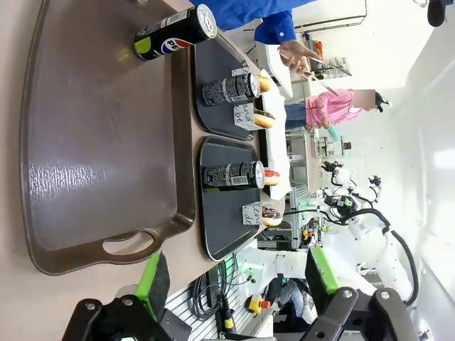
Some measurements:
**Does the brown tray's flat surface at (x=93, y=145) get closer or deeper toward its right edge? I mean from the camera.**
deeper

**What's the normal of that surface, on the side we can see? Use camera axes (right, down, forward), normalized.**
(0.90, -0.07, -0.43)

